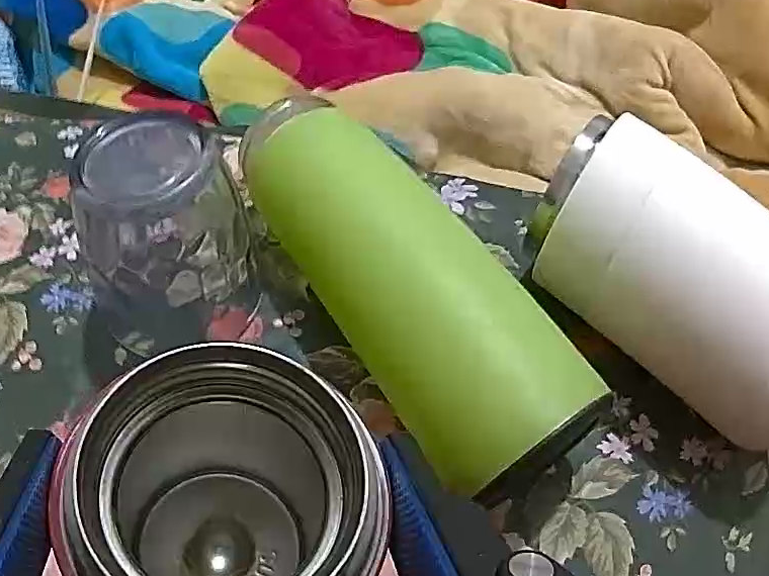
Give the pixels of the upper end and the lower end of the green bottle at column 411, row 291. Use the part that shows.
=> column 261, row 117 and column 548, row 472
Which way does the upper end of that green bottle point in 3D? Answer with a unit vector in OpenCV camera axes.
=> x=-0.56, y=-0.70, z=0.45
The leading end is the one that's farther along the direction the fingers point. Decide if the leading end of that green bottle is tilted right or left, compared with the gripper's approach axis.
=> left
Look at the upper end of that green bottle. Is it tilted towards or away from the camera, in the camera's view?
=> away
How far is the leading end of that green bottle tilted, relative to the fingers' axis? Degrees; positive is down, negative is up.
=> -35
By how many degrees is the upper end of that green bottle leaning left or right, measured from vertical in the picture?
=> left by 39°
